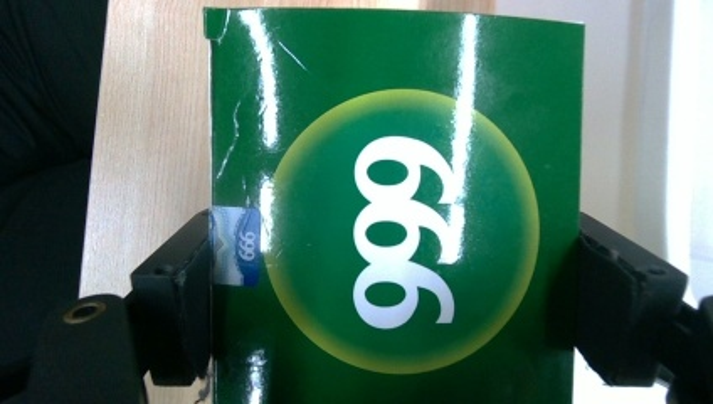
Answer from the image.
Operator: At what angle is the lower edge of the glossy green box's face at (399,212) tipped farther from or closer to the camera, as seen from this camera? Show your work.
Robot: Normal (right, down, forward): (0.04, 0.08, -1.00)
Result: Farther by 6 deg.
